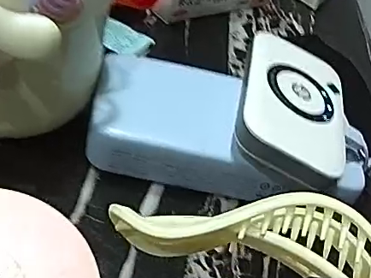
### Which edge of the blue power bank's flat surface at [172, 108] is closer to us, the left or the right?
the left edge

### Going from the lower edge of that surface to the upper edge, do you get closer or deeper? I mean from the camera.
deeper

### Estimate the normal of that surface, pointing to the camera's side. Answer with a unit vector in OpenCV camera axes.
x=0.28, y=-0.69, z=-0.67

